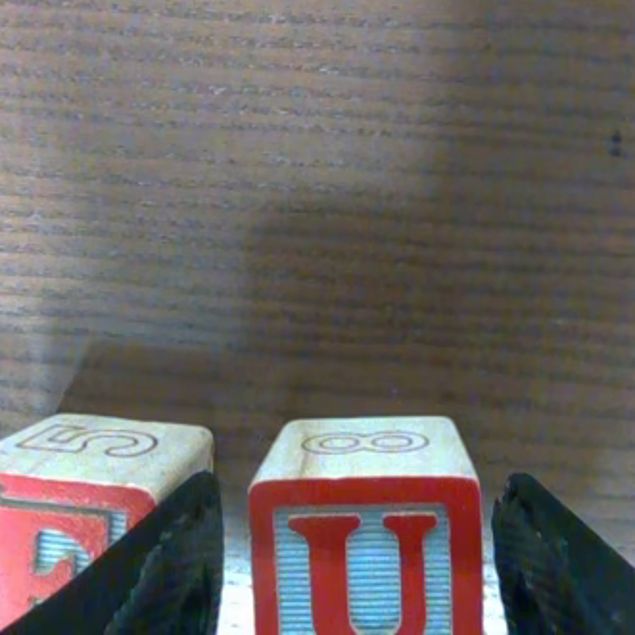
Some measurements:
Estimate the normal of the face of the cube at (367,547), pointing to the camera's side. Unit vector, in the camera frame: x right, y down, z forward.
x=-0.09, y=0.08, z=-0.99
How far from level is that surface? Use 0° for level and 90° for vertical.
1°
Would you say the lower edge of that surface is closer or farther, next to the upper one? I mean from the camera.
farther
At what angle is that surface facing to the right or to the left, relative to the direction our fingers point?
2° to the left
